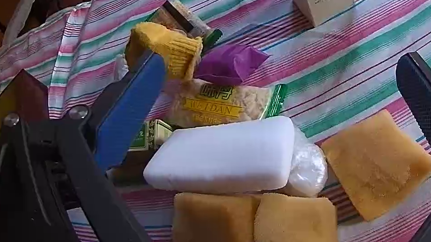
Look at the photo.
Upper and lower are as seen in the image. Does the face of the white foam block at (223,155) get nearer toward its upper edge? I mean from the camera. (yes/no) no
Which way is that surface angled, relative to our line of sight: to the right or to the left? to the left
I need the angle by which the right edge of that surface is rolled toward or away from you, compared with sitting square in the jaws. toward me by 13 degrees
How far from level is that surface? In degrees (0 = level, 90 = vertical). 26 degrees
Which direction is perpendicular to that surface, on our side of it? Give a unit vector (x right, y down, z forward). [-0.33, -0.69, -0.65]
